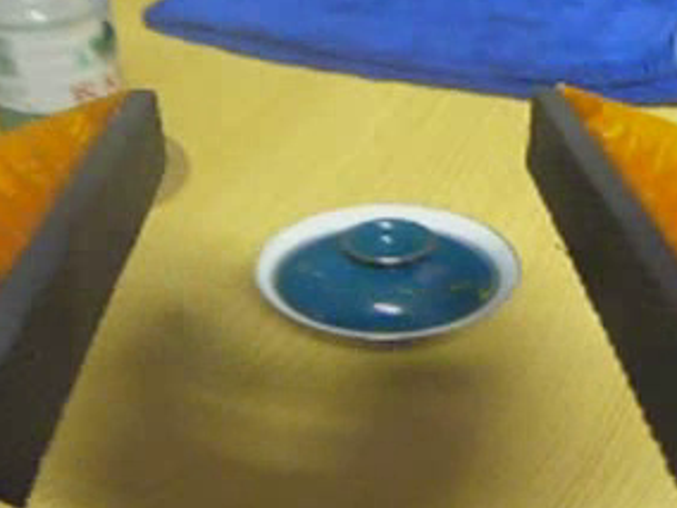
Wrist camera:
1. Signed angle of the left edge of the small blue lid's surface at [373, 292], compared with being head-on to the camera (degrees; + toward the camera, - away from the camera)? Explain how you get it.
Normal (right, down, forward): (-0.03, -0.50, -0.87)
Result: 0
